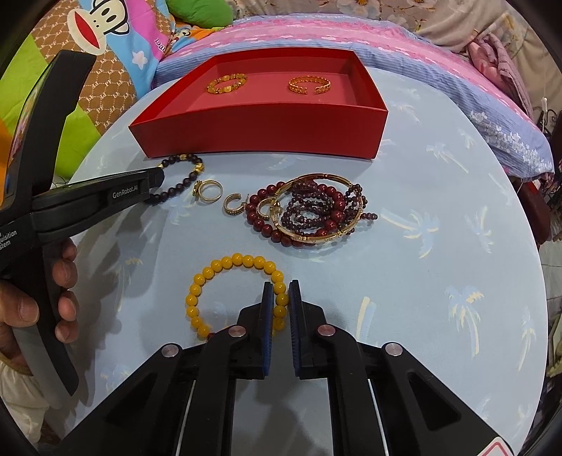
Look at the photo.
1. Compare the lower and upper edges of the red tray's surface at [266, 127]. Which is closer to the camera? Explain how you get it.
Normal (right, down, forward): [-0.15, 0.87, -0.48]
Result: The upper edge.
